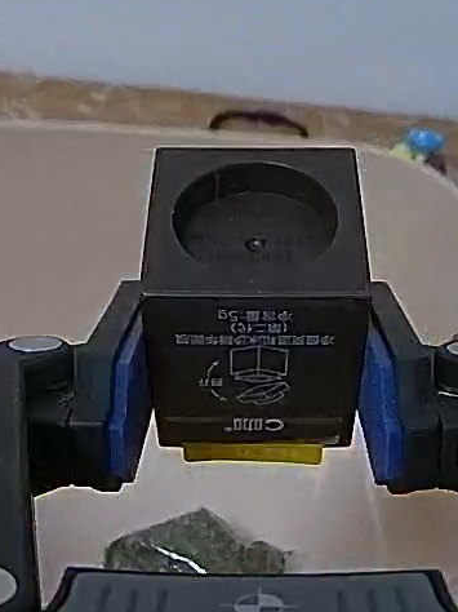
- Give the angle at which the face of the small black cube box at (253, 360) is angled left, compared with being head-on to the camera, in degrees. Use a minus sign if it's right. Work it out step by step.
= Normal (right, down, forward): [-0.05, 0.60, -0.80]
Result: 2
